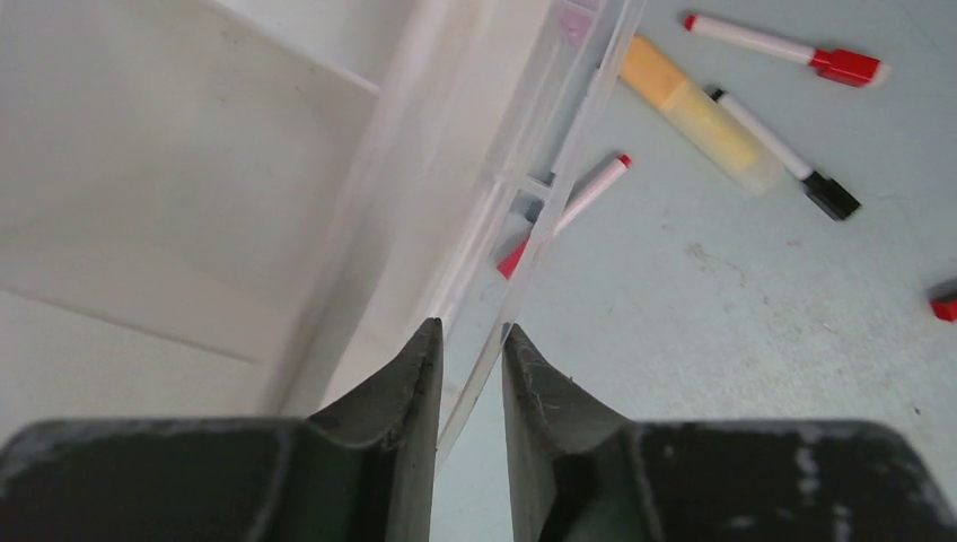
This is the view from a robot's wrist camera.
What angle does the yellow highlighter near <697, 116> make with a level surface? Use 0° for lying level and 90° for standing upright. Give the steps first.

Ends: left <624, 50>; right <772, 185>
Axis, right to left (right, down, forward): (-0.75, -0.66, -0.03)
Up: (-0.17, 0.13, -0.98)
Result: 4°

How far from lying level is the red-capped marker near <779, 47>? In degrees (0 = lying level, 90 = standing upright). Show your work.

Ends: right <887, 79>; left <685, 18>
Axis, left to right (right, down, forward): (0.92, 0.37, -0.15)
Up: (-0.17, 0.13, -0.98)
Result: 2°

